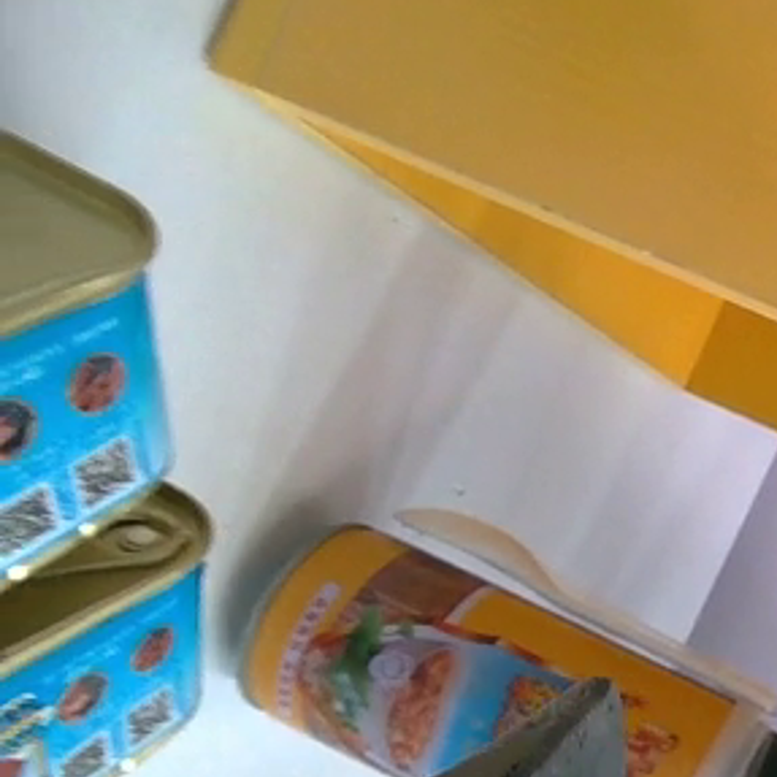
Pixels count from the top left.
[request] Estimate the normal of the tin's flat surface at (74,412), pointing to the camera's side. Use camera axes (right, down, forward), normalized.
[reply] x=0.80, y=0.37, z=-0.48
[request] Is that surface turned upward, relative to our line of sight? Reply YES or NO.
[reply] NO
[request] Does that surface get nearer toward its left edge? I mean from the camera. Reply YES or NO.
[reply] YES
